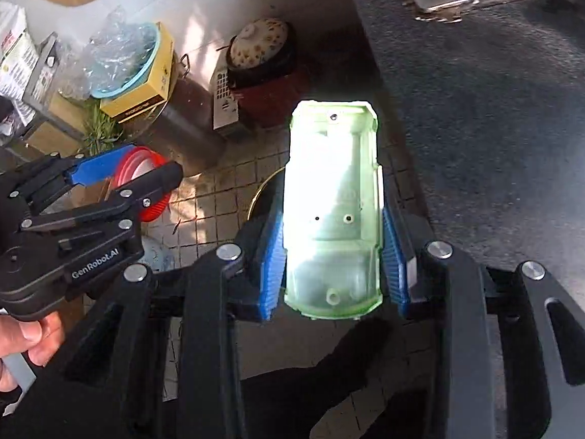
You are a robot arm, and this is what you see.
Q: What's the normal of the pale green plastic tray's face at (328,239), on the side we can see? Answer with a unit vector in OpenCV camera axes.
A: (-0.18, -0.14, -0.97)
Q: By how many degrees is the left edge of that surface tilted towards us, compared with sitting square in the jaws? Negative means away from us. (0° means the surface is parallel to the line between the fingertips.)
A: -3
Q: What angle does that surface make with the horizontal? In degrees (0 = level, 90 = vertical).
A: 11 deg
